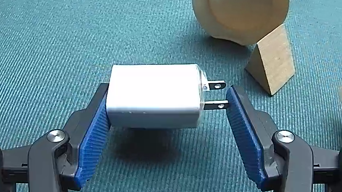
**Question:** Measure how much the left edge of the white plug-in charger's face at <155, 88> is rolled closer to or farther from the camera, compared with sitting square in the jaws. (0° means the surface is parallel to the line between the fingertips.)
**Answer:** 0°

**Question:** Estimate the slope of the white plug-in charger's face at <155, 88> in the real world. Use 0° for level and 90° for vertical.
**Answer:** 4°

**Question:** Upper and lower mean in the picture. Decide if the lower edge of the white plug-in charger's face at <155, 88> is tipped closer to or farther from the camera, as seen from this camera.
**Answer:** Closer

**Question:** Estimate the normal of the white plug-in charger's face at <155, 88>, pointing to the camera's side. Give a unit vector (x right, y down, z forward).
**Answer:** x=0.01, y=-0.44, z=-0.90

